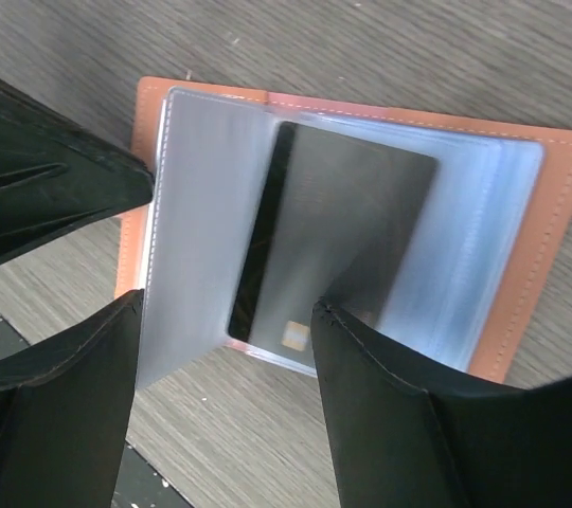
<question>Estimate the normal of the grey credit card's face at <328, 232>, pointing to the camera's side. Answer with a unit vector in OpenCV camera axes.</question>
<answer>[-0.28, 0.22, -0.93]</answer>
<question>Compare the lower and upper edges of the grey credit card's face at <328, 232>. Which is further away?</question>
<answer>lower</answer>
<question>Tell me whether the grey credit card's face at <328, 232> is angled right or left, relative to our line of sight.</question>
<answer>left</answer>
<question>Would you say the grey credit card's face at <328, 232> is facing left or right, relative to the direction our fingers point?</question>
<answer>left</answer>
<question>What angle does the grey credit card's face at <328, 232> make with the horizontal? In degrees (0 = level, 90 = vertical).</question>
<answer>1 degree</answer>
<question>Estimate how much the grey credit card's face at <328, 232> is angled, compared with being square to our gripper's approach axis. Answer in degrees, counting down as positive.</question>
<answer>-36</answer>
